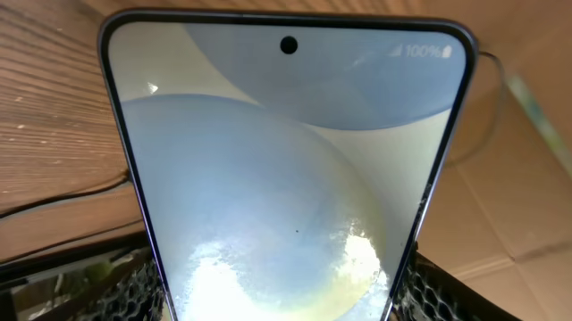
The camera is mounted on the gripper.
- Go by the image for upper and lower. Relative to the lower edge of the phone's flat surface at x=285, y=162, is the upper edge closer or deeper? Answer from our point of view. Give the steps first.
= Normal (right, down, forward): x=-0.02, y=0.47, z=-0.88
Result: Closer.
